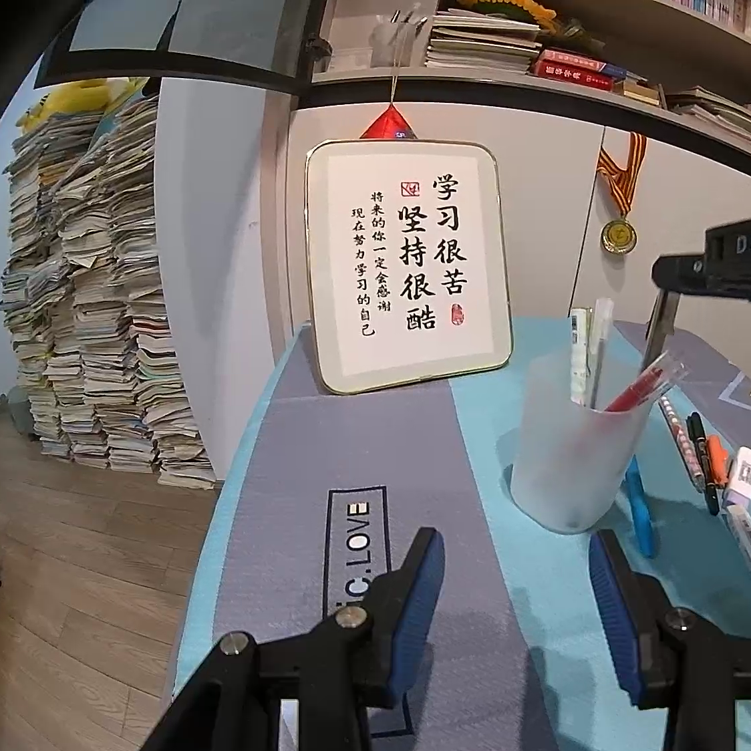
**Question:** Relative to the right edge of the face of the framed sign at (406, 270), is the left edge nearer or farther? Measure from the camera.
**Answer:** Nearer.

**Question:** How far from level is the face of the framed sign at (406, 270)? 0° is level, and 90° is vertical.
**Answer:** 65°.

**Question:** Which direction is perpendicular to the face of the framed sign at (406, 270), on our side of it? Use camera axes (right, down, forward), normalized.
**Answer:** x=0.18, y=0.05, z=-0.98

